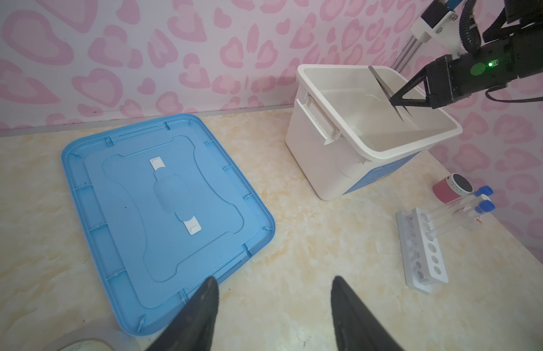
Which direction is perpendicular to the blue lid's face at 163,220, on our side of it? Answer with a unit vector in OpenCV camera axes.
[0.25, -0.58, -0.78]
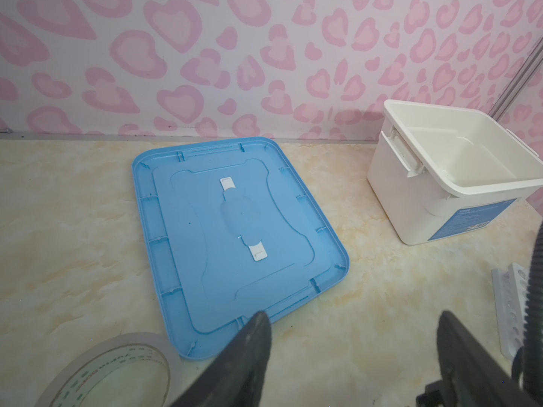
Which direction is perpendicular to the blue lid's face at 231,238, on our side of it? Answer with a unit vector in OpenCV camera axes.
[0.10, -0.65, -0.76]
